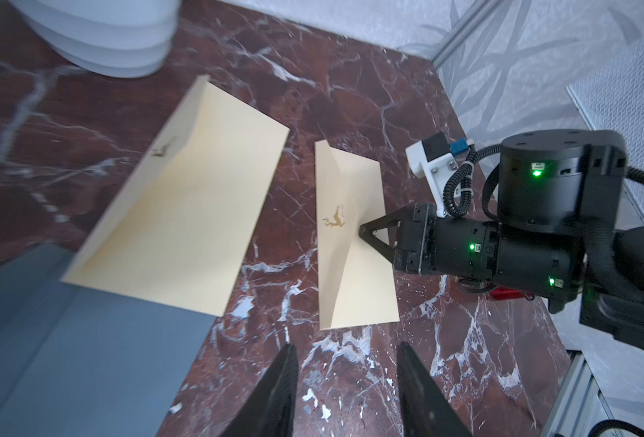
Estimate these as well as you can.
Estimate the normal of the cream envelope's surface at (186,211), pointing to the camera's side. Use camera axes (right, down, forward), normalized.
x=0.43, y=-0.33, z=-0.84
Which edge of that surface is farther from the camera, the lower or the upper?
Upper
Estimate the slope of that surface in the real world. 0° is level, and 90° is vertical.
0 degrees
